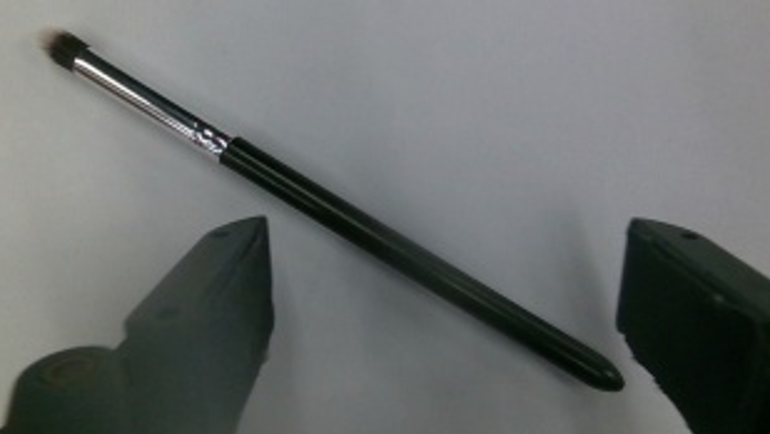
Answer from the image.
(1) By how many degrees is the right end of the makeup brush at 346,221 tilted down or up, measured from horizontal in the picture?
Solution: 31 degrees down
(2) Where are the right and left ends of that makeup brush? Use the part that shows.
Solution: 622,386 and 44,39
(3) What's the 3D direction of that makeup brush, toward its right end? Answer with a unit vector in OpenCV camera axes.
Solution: (0.86, 0.51, -0.07)
